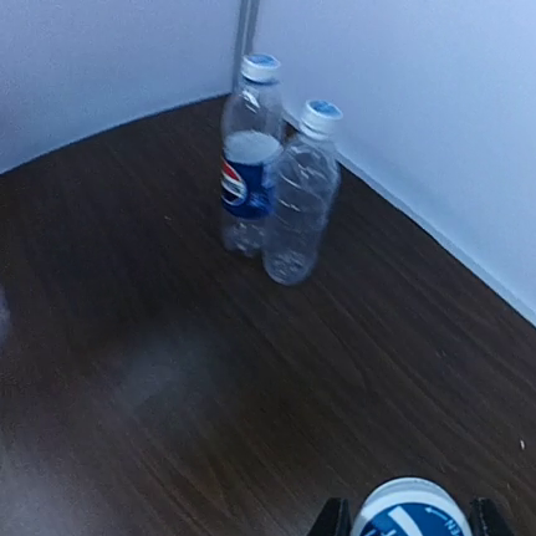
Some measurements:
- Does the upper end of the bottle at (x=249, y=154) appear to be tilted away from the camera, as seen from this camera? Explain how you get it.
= Ends: upper (x=261, y=54); lower (x=244, y=255)
Axis, lower to upper (right, down, forward): [0.05, -0.73, -0.68]
Result: no
